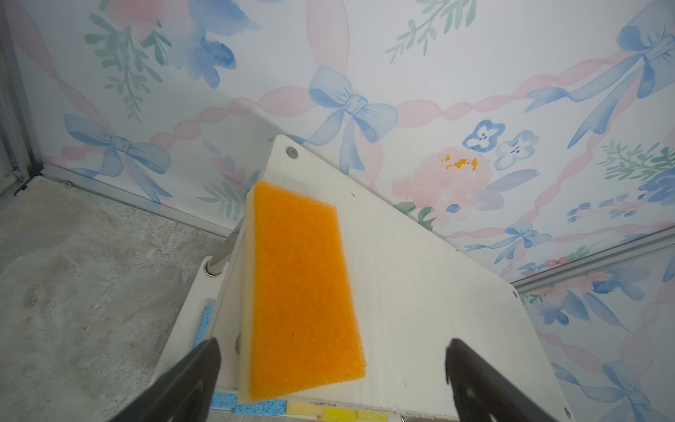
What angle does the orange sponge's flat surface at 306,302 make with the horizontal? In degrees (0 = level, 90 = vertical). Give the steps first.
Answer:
Normal (right, down, forward): (0.59, -0.52, -0.62)
Up: (0.61, -0.53, -0.59)
Result: 2°
